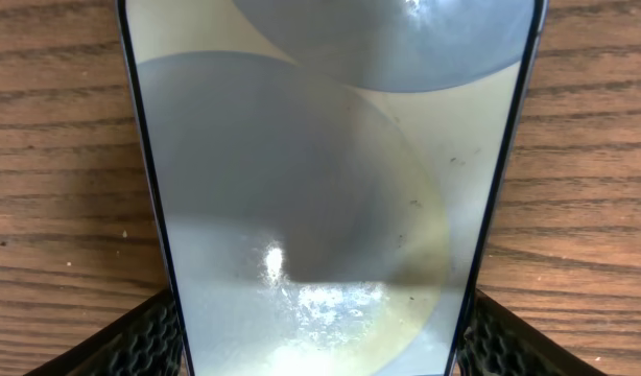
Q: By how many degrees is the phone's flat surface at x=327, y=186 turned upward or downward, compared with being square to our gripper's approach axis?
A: 1° upward.
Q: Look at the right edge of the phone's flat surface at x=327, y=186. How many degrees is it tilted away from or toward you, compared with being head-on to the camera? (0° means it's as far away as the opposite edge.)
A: 2° away from me.
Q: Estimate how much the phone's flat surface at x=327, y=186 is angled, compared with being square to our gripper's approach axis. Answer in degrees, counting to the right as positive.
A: -1
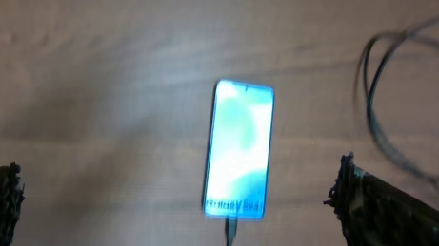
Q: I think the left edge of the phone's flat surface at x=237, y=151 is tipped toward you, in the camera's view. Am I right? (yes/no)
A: Yes.
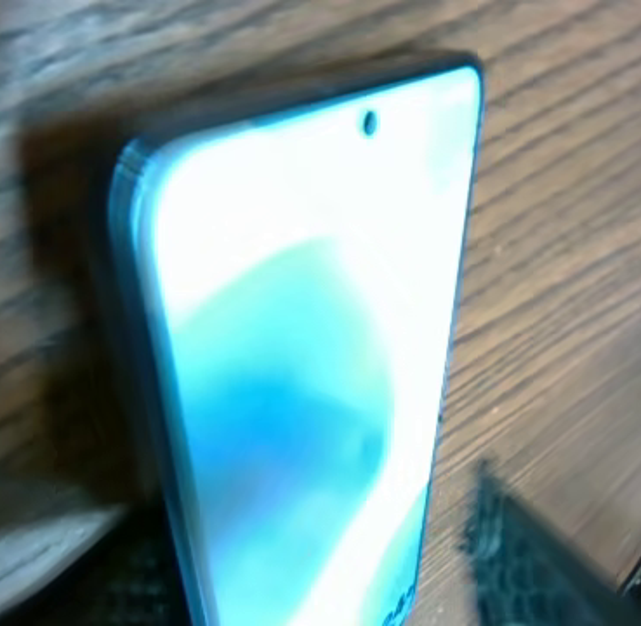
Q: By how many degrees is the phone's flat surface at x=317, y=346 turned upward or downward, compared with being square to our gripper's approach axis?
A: 4° downward.
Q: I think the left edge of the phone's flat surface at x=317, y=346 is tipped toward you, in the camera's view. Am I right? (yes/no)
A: Yes.
